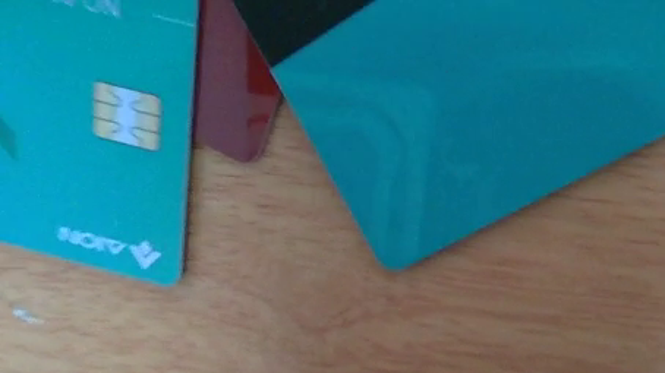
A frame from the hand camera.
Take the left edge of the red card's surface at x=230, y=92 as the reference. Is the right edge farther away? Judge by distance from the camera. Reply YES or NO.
NO
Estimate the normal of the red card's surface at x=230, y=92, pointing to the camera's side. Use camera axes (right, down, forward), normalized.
x=-0.33, y=0.09, z=-0.94
